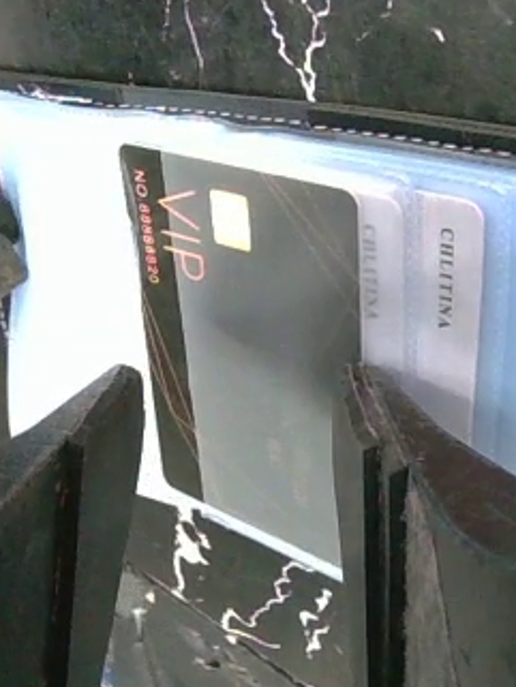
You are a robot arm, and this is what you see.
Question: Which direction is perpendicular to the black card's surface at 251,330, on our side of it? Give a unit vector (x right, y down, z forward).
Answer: (-0.57, 0.46, -0.68)

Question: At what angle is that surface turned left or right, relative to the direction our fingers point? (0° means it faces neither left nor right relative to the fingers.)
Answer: Left by 37 degrees

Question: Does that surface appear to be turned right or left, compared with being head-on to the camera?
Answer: Left

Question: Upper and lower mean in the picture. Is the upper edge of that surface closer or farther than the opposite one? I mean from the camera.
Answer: Closer

